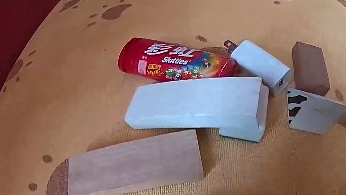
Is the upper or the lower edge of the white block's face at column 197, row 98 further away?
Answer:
Upper
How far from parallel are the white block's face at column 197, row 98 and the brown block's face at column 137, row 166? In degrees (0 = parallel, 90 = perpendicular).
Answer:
19°
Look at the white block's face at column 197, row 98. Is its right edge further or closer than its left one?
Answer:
Closer
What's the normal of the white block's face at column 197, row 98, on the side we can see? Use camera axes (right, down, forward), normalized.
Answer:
x=-0.43, y=-0.58, z=-0.69
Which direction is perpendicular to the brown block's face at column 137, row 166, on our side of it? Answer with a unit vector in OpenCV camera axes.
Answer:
x=-0.12, y=-0.60, z=-0.79
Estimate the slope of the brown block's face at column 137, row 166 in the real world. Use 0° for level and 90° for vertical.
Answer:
2°
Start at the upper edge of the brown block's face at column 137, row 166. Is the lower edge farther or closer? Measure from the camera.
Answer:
Closer
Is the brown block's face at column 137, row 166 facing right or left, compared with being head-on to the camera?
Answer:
Left
